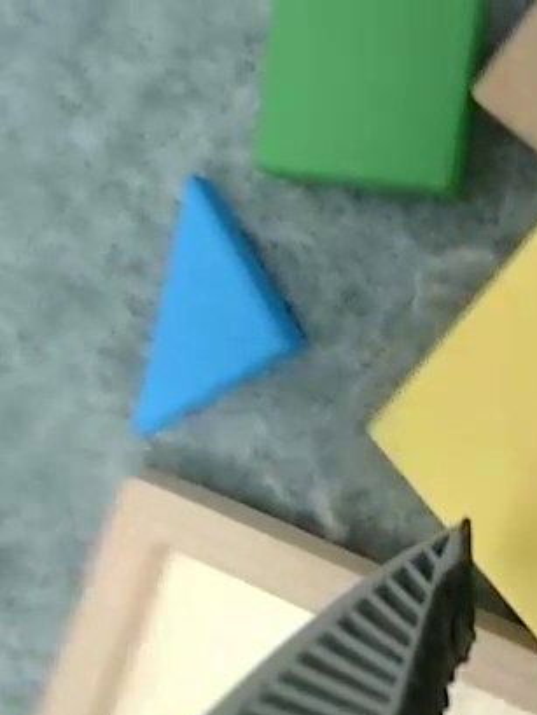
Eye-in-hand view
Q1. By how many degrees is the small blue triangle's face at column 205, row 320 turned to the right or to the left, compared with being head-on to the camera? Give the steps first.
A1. Normal (right, down, forward): (-0.47, 0.04, -0.88)
Result: to the left by 32 degrees

